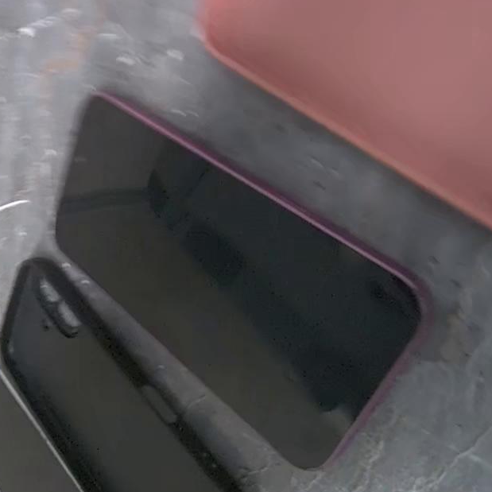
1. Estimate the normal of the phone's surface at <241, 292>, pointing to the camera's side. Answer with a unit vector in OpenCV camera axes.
[-0.52, 0.12, -0.85]
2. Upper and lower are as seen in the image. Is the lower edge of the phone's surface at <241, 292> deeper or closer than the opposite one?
Deeper.
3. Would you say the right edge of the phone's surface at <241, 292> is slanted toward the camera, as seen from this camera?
Yes.
